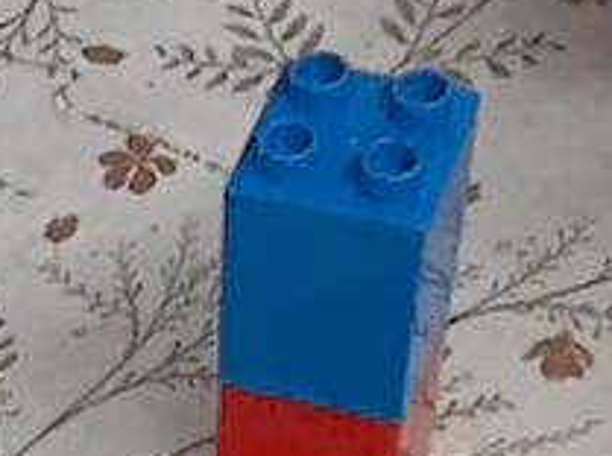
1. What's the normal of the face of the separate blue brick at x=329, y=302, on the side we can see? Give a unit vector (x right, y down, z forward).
[-0.23, 0.55, -0.80]
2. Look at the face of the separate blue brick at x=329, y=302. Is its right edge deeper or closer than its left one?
Closer
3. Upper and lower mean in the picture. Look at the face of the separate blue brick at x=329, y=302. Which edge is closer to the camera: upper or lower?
Upper
